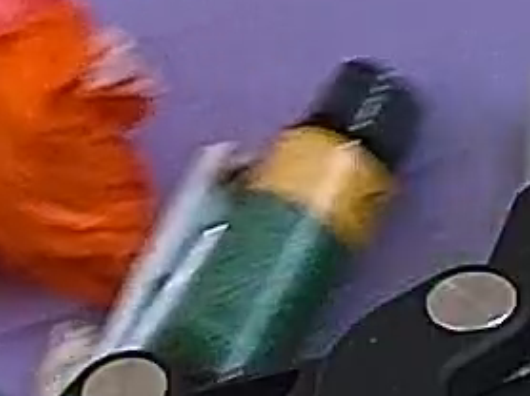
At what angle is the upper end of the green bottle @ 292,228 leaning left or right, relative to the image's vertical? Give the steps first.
Ends: upper 395,75; lower 193,382
Result: 33 degrees right
